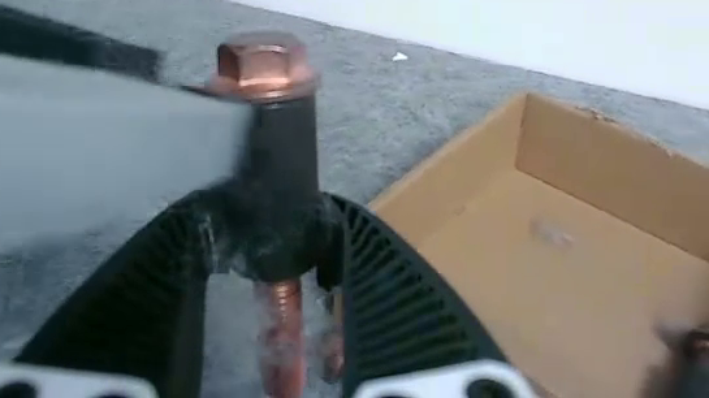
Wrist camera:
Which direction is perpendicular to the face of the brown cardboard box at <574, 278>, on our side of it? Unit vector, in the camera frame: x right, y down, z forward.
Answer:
(0.07, -0.74, -0.66)
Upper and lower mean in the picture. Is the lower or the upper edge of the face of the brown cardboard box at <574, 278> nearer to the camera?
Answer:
lower
